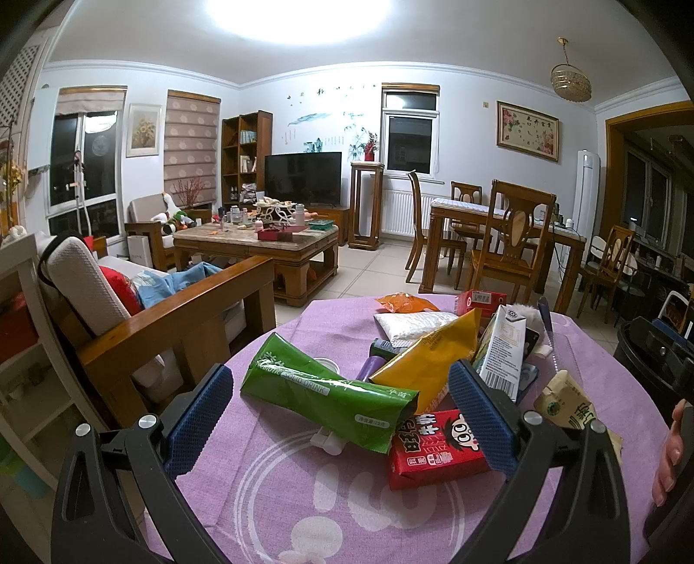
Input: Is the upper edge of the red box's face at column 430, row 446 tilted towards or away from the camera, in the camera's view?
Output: Away from the camera
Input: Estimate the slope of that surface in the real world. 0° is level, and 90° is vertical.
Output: 3 degrees
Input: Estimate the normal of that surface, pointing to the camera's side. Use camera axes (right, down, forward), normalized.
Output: (0.00, -0.92, -0.38)
